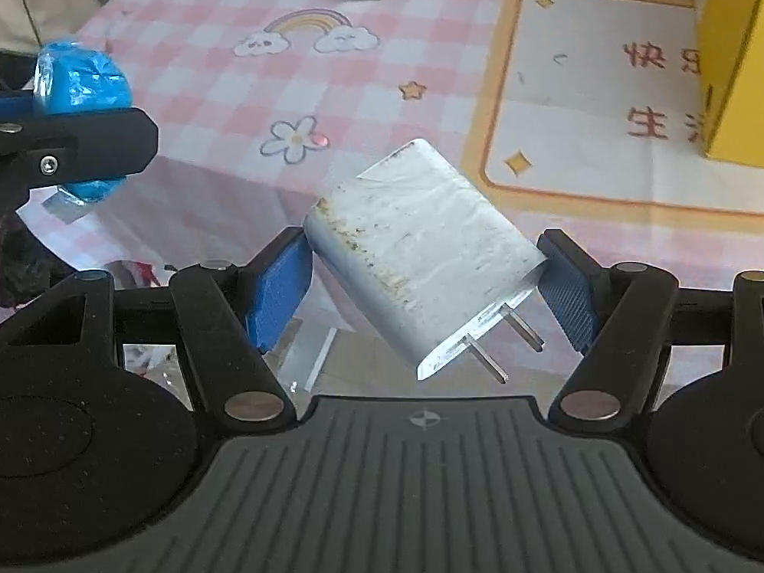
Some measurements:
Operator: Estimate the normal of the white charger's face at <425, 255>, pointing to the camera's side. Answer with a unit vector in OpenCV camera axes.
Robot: (-0.07, -0.36, -0.93)
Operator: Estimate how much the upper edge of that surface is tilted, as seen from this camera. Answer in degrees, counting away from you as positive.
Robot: 24
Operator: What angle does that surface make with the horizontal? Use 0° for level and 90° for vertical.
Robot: 8°
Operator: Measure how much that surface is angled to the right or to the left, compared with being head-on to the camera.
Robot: left by 1°
